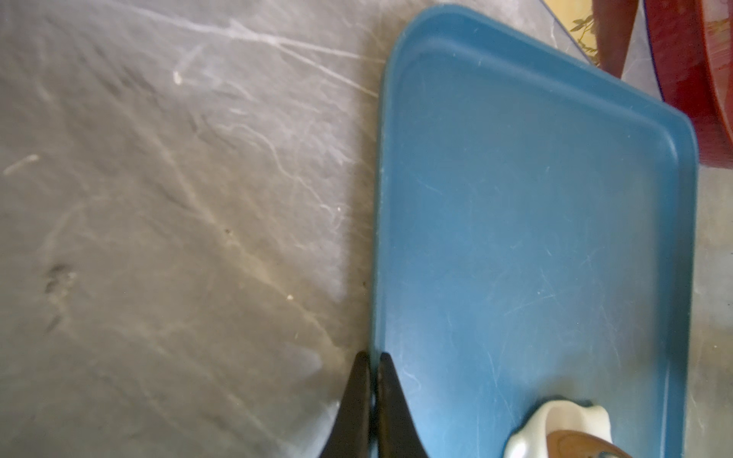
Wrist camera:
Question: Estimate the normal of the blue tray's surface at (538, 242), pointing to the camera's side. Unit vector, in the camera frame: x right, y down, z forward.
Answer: [0.38, 0.03, -0.93]

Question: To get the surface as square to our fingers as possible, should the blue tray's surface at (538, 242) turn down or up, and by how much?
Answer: Turn it down by 26°.

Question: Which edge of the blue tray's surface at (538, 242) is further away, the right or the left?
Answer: Right.

